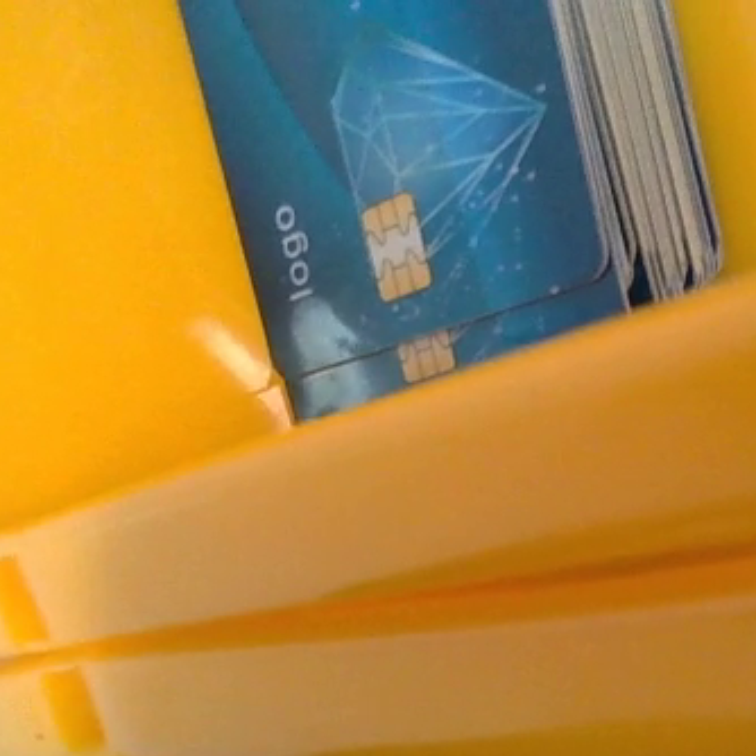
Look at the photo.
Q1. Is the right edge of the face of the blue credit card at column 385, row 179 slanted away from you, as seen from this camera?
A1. no

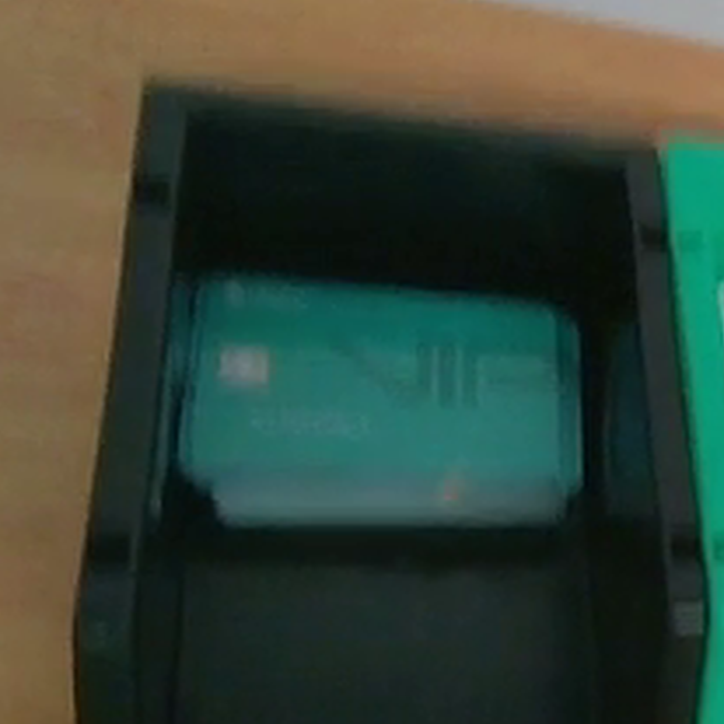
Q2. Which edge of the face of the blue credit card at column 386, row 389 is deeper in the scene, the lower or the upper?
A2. the upper edge

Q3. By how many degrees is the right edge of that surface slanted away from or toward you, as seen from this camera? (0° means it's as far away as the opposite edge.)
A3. away from me by 3 deg

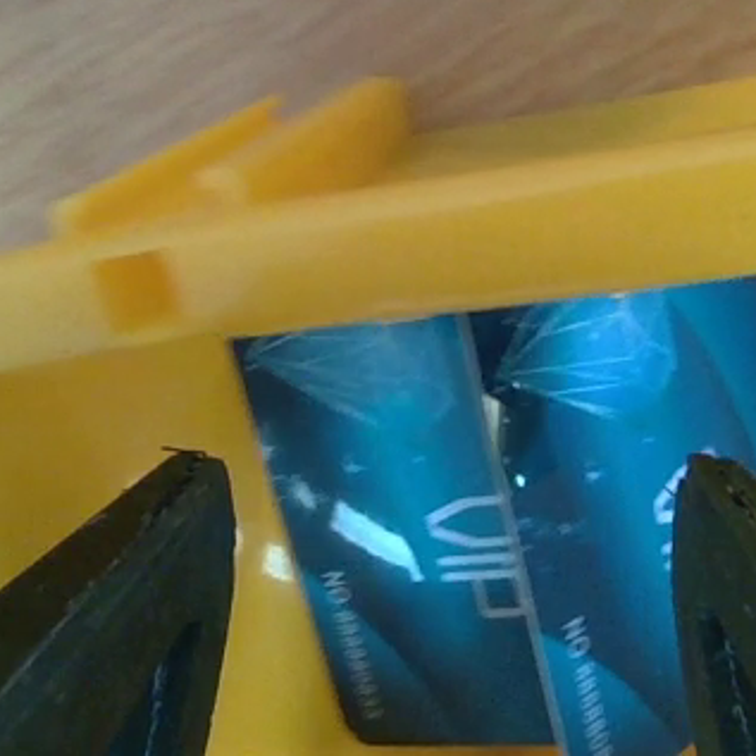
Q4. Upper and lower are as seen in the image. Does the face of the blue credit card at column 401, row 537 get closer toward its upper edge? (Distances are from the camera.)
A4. yes

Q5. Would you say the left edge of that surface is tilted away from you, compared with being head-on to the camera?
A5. yes

